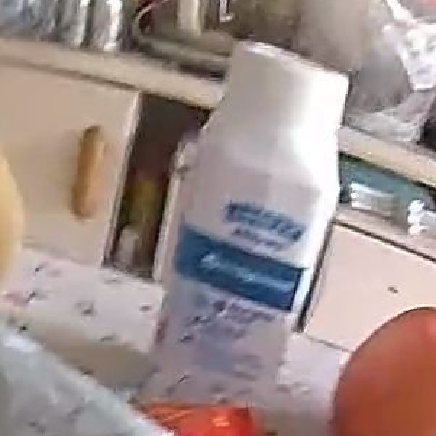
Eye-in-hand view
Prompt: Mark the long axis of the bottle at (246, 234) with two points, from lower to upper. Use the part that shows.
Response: (195, 420) and (285, 48)

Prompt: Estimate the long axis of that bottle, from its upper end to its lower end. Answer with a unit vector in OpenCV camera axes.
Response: (-0.26, 0.95, 0.16)

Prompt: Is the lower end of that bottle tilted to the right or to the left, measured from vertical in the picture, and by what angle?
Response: 13 degrees to the left

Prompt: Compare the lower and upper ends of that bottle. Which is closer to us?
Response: The upper end

